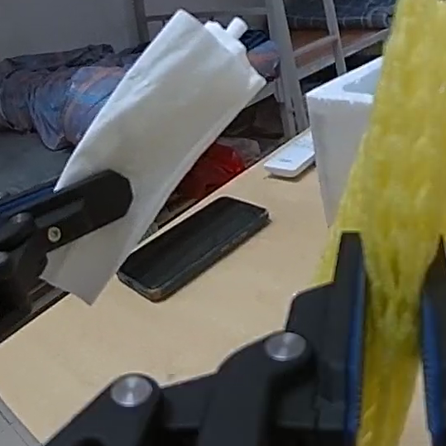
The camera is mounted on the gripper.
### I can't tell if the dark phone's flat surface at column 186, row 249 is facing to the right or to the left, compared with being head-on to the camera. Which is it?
Left

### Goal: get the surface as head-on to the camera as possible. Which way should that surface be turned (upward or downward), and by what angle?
Turn it down by 57 degrees

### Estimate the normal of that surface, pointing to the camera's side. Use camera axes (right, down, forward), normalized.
[-0.21, -0.84, -0.50]

